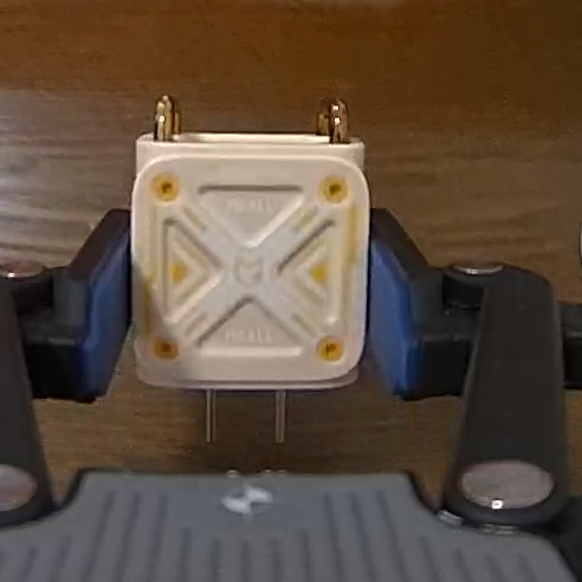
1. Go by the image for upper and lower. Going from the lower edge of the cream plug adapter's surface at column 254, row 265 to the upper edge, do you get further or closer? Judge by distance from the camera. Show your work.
Normal (right, down, forward): (0.10, 0.23, -0.97)
Result: closer
